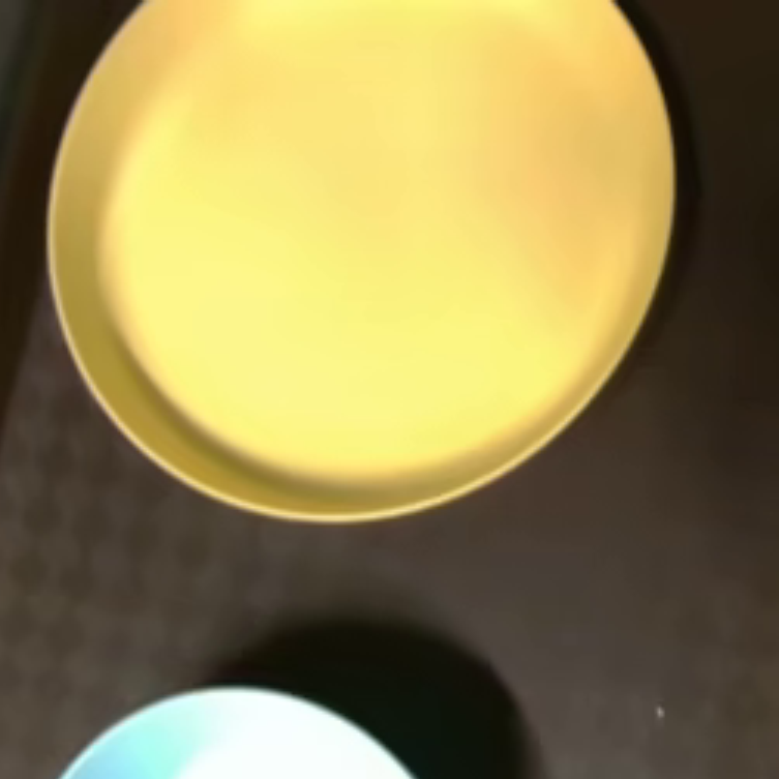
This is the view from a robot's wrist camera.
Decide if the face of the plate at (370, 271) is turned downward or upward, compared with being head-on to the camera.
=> upward
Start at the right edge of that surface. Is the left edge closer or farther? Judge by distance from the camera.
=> farther
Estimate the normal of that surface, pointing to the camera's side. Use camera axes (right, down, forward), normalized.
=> [-0.27, -0.22, -0.94]
